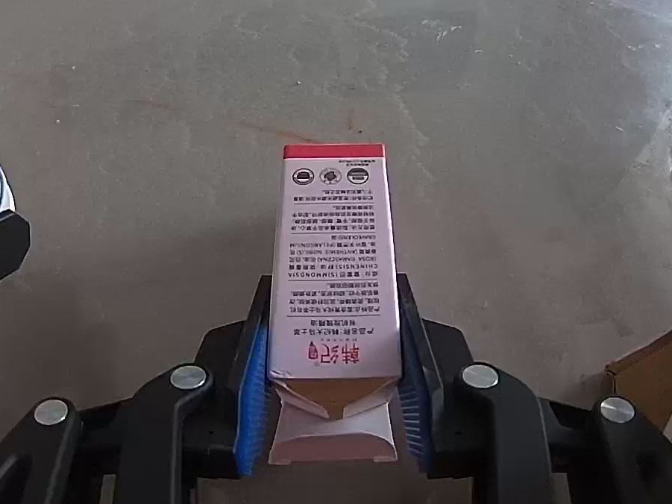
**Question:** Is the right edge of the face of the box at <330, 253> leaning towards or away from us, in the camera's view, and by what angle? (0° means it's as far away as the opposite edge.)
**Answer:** 1° away from us

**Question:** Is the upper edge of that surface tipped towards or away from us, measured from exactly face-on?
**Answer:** Away from us

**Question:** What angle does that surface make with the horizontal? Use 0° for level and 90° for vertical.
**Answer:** 2°

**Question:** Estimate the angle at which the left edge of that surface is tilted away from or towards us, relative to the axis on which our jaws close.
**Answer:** 1° towards us

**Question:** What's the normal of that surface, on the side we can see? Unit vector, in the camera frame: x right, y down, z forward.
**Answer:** x=0.02, y=-0.54, z=-0.84

